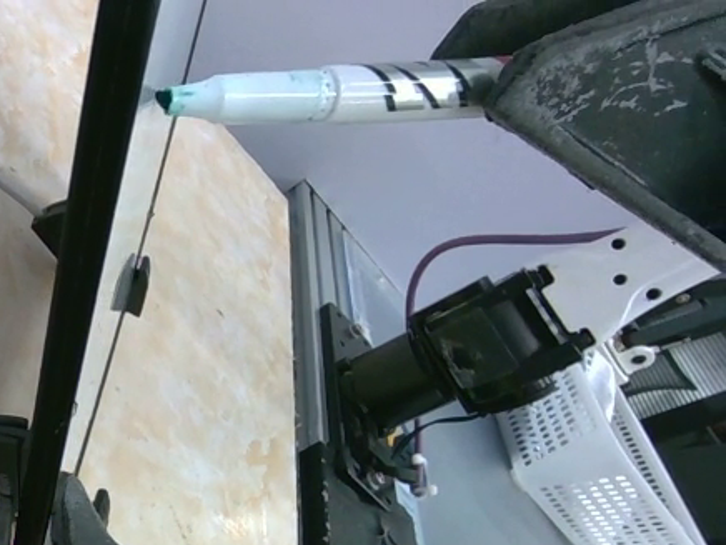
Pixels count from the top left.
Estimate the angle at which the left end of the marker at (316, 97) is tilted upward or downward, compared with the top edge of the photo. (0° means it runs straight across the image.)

3° downward

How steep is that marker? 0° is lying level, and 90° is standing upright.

37°

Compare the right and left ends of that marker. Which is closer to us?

The left end

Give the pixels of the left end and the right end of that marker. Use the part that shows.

(157, 104) and (500, 88)

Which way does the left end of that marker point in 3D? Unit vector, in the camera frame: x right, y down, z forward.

[-0.85, 0.05, -0.53]

